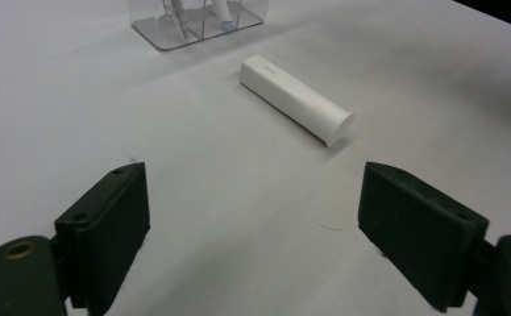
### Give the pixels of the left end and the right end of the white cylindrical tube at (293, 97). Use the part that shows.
(243, 62) and (344, 133)

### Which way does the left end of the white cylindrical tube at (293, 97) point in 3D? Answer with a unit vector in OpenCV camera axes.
(-0.69, -0.61, 0.38)

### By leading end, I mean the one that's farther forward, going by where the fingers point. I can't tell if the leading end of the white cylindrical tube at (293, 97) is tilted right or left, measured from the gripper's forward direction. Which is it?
Left

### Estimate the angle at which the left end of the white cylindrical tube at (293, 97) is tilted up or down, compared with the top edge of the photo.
35° up

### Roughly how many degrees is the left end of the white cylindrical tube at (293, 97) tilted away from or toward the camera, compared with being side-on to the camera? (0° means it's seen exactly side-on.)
25° away

